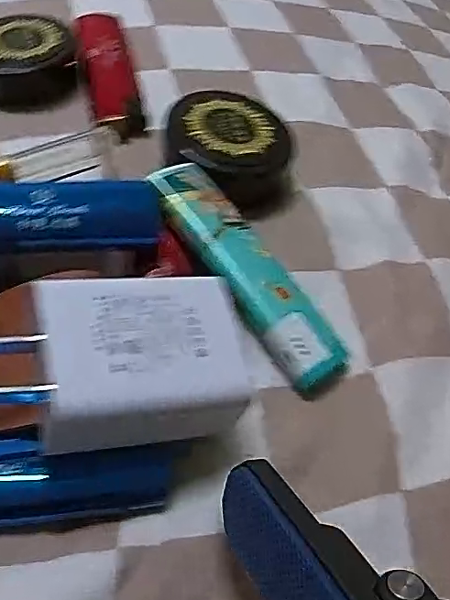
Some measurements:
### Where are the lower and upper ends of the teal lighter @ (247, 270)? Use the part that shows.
(327, 381) and (160, 164)

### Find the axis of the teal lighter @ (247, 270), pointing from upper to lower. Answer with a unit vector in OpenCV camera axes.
[0.58, 0.77, -0.26]

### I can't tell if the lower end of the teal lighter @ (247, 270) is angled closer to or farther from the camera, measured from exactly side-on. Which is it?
closer

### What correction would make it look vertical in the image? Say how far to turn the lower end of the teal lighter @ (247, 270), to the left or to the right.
turn it 38 degrees left

